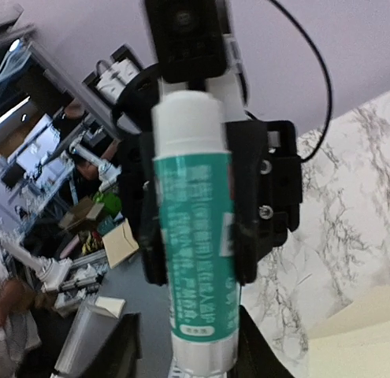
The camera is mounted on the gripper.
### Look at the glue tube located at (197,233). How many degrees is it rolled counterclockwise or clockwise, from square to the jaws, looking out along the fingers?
counterclockwise by 5 deg

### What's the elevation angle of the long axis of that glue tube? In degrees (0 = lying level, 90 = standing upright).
45 deg

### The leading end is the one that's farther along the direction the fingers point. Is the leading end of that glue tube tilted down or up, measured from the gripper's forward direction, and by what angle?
up by 63 deg

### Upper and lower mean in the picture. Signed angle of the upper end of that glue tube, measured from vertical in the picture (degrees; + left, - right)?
5

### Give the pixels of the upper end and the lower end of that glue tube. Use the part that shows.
(184,90) and (207,376)

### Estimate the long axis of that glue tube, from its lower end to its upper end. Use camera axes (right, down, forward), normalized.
x=-0.09, y=-1.00, z=0.00

